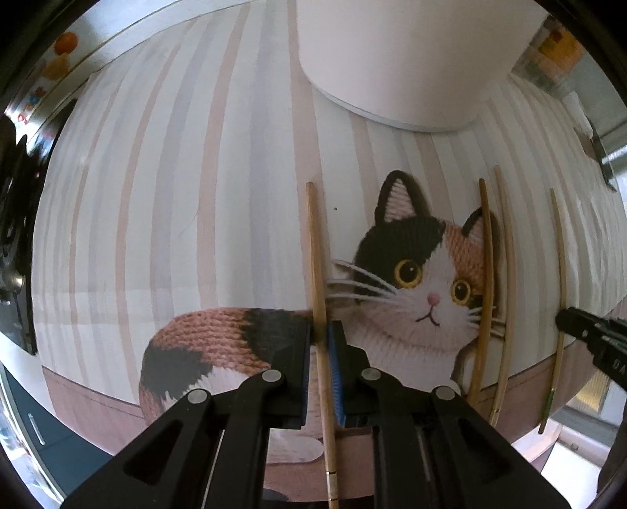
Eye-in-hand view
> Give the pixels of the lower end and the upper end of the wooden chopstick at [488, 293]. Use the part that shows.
[469, 406] and [481, 178]
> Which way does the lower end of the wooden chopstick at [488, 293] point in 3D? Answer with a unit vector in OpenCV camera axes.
(-0.07, 0.99, -0.13)
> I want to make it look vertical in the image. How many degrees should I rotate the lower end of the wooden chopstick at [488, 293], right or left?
Turn it 3 degrees right.
